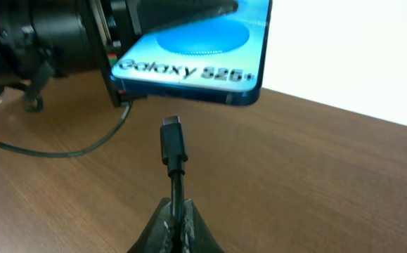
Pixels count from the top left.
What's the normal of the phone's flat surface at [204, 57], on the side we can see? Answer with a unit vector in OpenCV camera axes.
[-0.01, -0.67, -0.74]
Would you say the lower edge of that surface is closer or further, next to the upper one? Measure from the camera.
Closer.
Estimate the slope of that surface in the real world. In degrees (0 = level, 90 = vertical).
6°.
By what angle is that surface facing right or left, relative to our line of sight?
2° left.
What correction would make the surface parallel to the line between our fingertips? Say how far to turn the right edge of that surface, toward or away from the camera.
Turn it 5° away from the camera.
